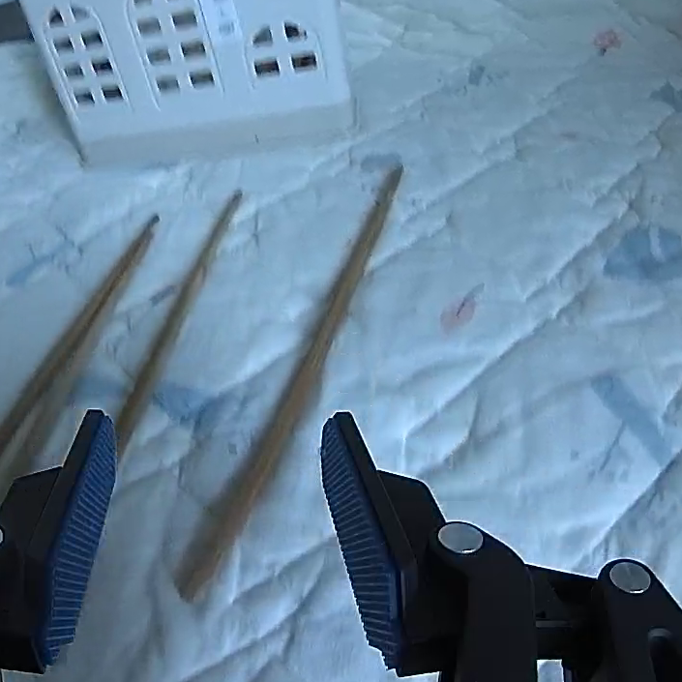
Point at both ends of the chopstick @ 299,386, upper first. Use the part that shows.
398,165 and 187,600
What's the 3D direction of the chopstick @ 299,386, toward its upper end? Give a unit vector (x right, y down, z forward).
(0.32, -0.72, 0.62)
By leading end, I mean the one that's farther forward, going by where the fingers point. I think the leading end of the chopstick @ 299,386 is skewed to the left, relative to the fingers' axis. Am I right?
No
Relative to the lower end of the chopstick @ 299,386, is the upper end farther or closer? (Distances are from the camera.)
Farther
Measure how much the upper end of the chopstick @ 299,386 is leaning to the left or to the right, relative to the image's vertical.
26° right
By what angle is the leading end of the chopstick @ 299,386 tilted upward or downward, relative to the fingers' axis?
33° up
